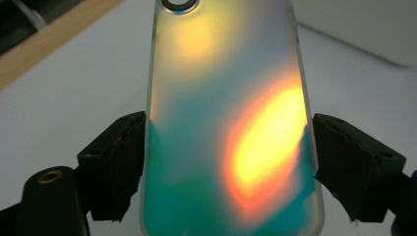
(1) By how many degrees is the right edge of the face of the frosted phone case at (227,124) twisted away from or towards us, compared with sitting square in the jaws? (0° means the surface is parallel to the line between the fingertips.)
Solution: Towards us by 2°
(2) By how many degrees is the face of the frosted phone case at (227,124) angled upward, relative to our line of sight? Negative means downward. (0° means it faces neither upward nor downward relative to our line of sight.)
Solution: 11
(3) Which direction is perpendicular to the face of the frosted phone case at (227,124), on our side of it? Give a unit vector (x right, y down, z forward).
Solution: (-0.03, -0.23, -0.97)
